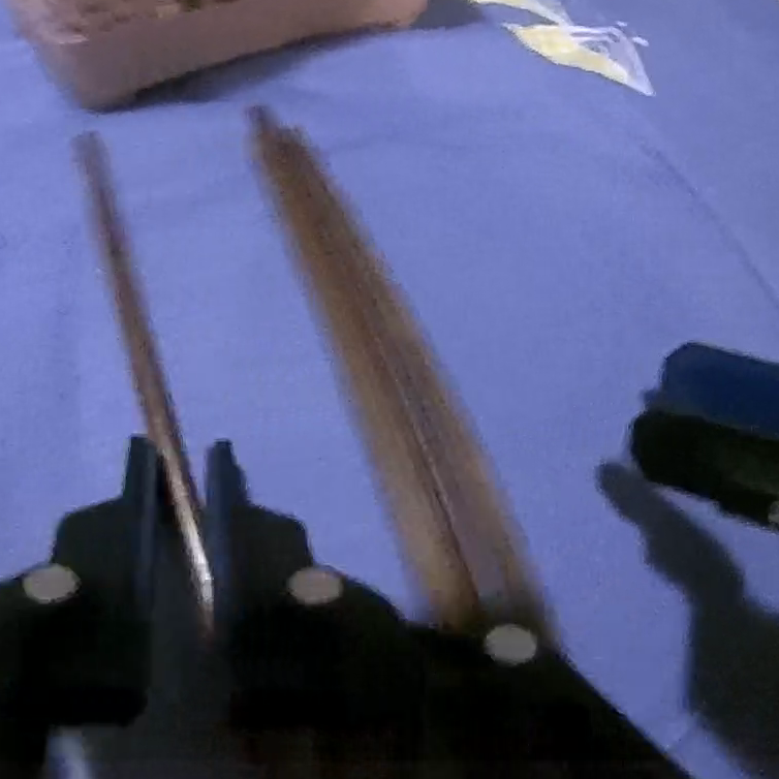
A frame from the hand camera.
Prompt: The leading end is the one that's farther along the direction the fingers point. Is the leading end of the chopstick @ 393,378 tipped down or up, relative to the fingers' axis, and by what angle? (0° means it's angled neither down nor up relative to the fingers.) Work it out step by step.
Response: Ends: upper 258,108; lower 502,657
Axis, lower to upper (right, down, forward): [-0.39, -0.86, 0.31]
Fingers: [-0.32, -0.37, 0.87]
Result: Up by 42 deg.

